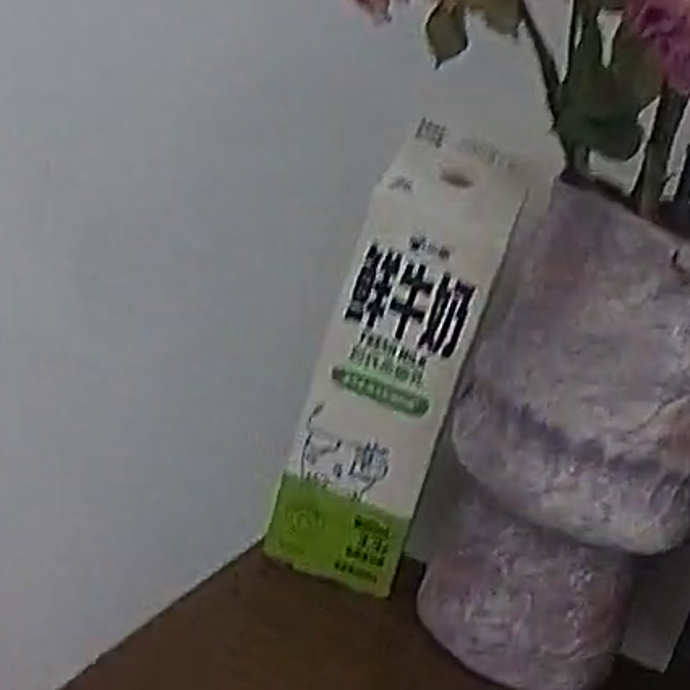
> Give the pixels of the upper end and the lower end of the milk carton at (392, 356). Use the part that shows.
(475, 139) and (323, 578)
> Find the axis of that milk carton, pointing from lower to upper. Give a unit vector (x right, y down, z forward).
(0.32, -0.91, -0.27)
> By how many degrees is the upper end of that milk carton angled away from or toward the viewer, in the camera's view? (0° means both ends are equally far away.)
16° toward.
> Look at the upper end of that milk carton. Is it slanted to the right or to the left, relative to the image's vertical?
Right.
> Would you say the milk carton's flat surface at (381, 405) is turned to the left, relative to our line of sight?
Yep.
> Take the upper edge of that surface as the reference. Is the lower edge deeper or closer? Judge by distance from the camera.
Deeper.
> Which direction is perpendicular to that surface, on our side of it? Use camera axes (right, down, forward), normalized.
(-0.21, 0.23, -0.95)
